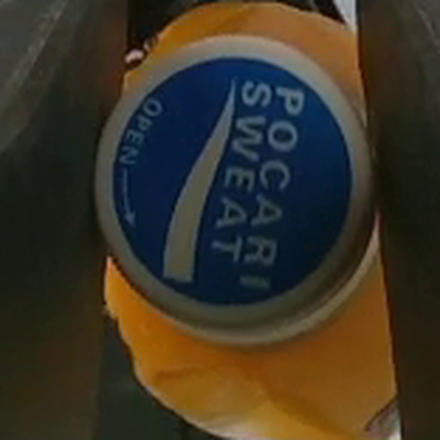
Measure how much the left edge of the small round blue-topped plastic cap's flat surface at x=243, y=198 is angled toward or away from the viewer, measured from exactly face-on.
0°
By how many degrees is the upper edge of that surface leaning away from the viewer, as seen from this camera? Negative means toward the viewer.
-7
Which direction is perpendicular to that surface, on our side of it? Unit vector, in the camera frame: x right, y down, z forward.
[-0.02, 0.14, -0.99]
